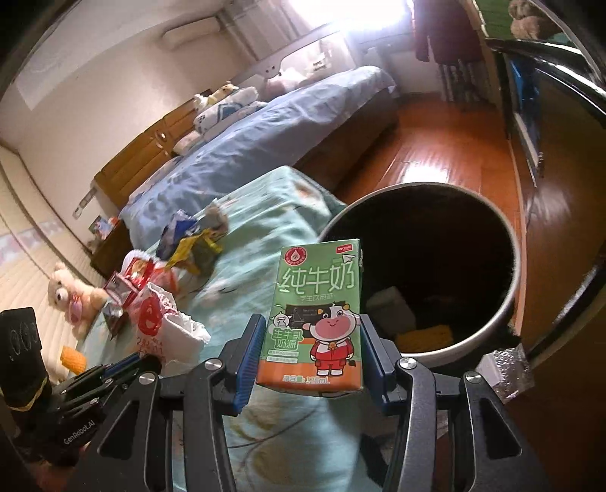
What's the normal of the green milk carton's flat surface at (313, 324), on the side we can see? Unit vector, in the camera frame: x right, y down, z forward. [-0.26, -0.67, -0.69]
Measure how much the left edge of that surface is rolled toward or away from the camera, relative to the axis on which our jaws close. 15 degrees away
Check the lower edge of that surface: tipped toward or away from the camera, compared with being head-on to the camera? toward
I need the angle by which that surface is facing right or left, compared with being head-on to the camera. 14 degrees left
